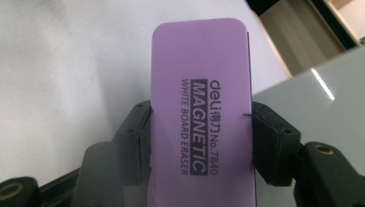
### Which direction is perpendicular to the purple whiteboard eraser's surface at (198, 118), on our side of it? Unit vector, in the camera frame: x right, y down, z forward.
x=-0.12, y=-0.13, z=-0.98

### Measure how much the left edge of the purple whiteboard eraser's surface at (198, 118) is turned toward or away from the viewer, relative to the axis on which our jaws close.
away by 8 degrees

